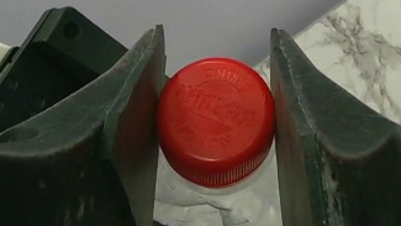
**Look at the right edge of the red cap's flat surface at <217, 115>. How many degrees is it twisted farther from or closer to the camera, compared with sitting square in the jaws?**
0 deg.

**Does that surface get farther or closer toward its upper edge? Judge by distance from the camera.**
Farther.

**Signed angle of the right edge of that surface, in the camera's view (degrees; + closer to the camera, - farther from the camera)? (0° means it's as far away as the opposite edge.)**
3

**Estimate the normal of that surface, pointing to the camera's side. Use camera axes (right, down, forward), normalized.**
(-0.09, -0.36, -0.93)

